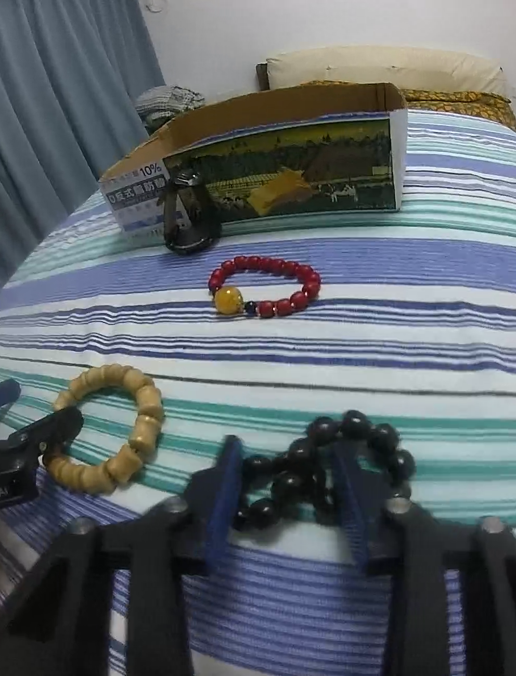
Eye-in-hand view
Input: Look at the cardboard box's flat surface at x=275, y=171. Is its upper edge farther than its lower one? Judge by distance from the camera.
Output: nope
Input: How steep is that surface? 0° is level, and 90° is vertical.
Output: 88 deg
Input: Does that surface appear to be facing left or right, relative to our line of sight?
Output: left
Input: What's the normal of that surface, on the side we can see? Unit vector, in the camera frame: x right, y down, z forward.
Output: x=-0.20, y=0.79, z=-0.58
